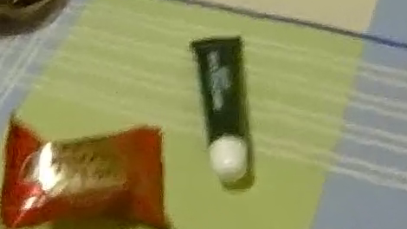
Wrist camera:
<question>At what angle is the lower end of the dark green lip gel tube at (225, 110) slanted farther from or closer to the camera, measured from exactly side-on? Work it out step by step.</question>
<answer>Ends: lower (231, 183); upper (218, 37)
Axis, upper to lower (right, down, forward): x=0.04, y=0.75, z=-0.66
Result: 42 degrees closer</answer>
